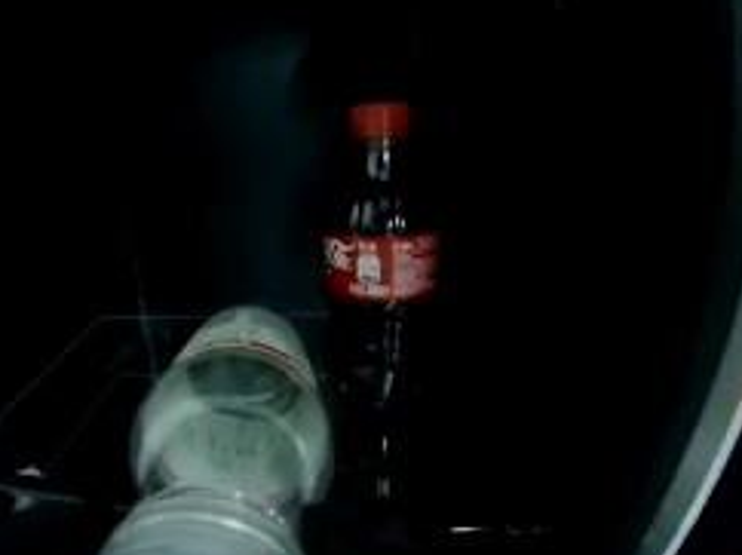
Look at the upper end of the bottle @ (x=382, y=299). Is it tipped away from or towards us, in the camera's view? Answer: Towards.
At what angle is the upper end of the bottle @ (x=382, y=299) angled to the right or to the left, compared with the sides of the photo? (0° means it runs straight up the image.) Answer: 0°.
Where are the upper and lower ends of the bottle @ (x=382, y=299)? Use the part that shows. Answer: (x=377, y=102) and (x=373, y=497)
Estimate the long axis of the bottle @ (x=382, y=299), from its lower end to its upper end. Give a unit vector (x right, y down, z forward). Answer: x=-0.01, y=-0.97, z=-0.23
